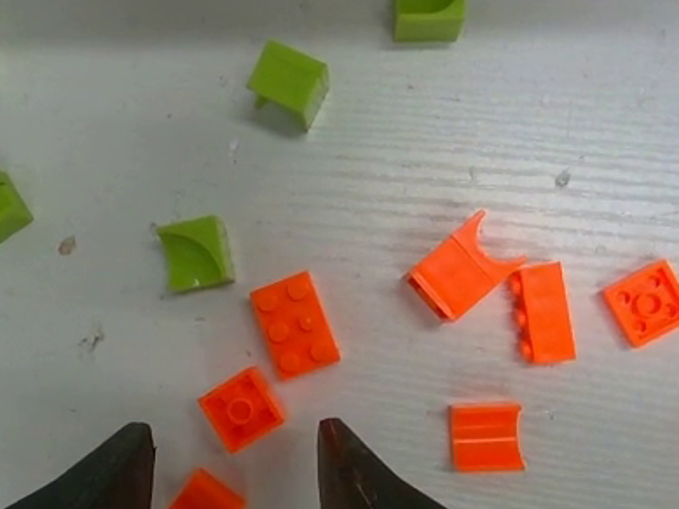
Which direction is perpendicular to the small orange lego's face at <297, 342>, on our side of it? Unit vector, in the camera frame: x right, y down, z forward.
(-0.05, 0.00, -1.00)
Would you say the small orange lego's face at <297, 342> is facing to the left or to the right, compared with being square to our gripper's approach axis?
left
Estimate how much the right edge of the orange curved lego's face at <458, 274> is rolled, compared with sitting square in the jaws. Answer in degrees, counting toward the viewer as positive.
7
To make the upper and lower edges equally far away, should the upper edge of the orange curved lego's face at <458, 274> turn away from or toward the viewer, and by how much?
turn it 4° toward the viewer
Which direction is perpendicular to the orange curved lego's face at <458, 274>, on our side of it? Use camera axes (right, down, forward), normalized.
(-0.02, -0.09, -1.00)
